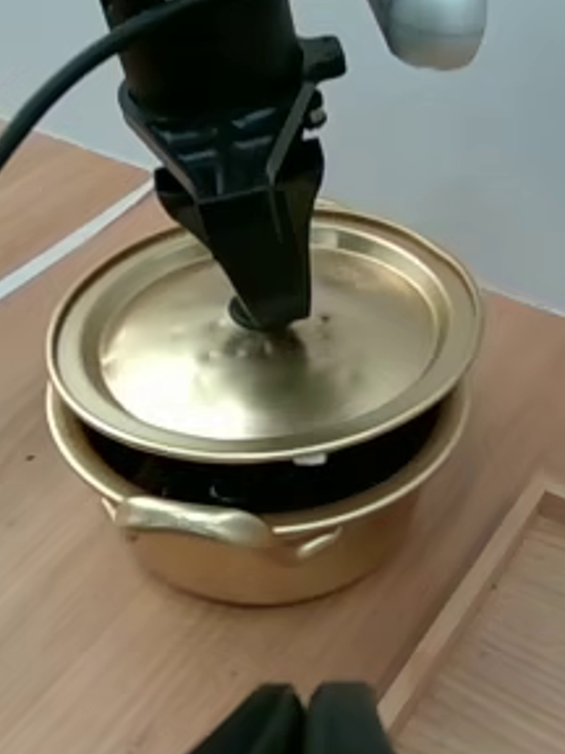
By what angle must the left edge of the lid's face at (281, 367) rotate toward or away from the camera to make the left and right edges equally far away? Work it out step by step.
Normal (right, down, forward): x=-0.05, y=-0.79, z=-0.62
Result: Turn it 5 degrees toward the camera
